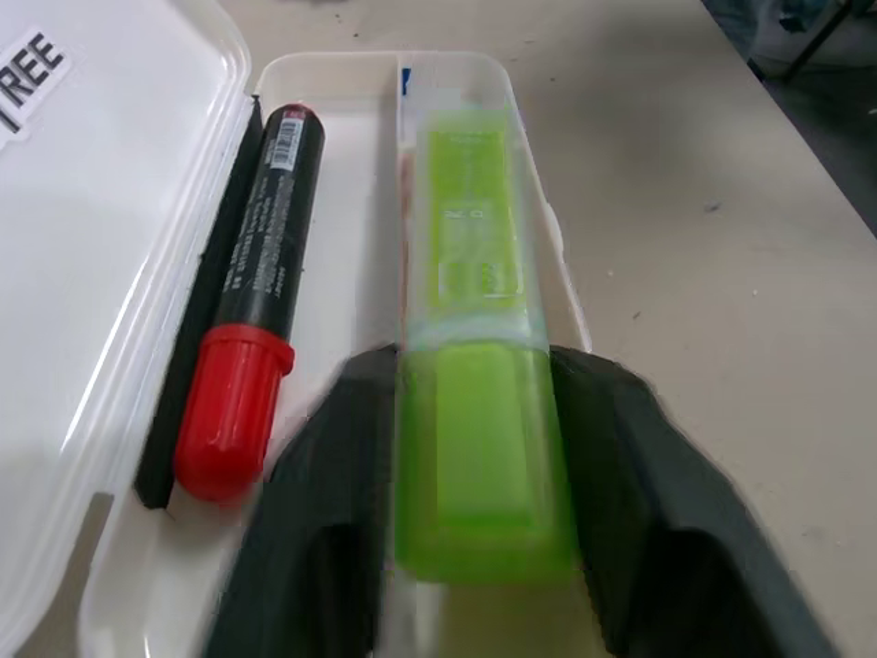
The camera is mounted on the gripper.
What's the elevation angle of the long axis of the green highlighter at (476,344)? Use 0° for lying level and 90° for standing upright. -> 3 degrees
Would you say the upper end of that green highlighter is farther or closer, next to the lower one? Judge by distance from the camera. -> farther
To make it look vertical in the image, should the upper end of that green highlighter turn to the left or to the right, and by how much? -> turn it to the right by 5 degrees
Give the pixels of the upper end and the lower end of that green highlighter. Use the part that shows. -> (454,111) and (498,583)
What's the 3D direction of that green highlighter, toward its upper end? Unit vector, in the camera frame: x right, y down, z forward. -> [-0.02, -0.74, 0.67]
